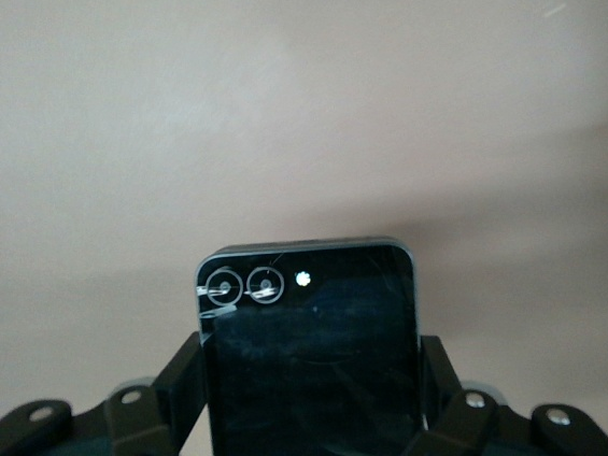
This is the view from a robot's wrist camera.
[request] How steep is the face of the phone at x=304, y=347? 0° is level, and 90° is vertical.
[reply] 6 degrees
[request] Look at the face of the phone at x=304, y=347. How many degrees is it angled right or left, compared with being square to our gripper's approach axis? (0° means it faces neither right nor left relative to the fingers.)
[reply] 0 degrees
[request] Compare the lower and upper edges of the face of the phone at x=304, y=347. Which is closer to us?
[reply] upper
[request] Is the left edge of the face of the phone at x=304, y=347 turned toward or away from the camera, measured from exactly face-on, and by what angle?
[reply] away by 5 degrees
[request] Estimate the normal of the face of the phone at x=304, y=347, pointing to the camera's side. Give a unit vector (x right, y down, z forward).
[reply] (-0.09, 0.08, -0.99)
